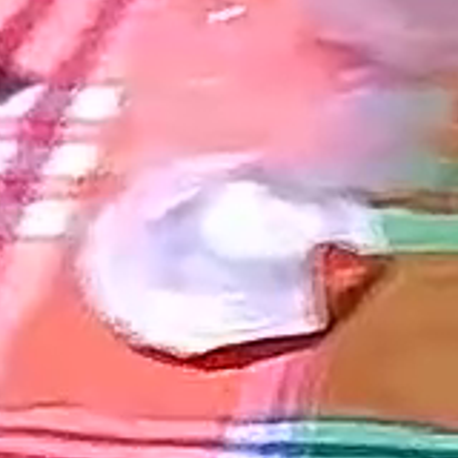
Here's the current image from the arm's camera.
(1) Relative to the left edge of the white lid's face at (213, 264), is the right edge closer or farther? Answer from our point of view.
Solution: closer
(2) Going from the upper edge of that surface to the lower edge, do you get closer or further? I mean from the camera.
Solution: closer
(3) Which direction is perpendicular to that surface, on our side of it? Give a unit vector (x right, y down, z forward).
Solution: (-0.10, -0.79, -0.61)
